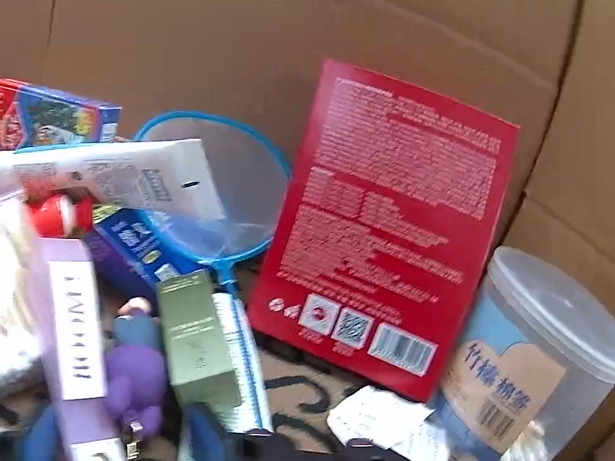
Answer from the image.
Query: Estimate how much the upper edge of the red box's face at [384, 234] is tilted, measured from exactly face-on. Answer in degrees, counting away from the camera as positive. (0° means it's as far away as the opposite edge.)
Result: 0
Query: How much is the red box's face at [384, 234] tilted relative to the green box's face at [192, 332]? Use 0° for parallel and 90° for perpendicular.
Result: 57 deg
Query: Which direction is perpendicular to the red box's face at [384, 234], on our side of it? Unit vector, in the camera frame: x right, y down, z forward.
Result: x=-0.13, y=-0.01, z=-0.99
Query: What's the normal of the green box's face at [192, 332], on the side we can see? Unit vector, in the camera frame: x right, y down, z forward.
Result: x=-0.01, y=-0.84, z=-0.55
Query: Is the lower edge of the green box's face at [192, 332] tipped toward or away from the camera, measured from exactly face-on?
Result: toward the camera
